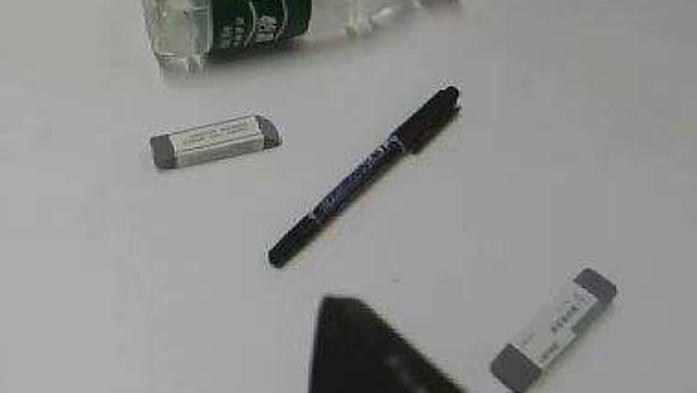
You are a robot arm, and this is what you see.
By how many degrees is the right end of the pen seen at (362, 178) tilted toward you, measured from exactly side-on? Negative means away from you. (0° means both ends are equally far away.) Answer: -33
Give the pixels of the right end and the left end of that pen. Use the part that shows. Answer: (459, 90) and (270, 261)
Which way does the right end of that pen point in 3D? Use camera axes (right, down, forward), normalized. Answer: [0.62, -0.59, 0.52]
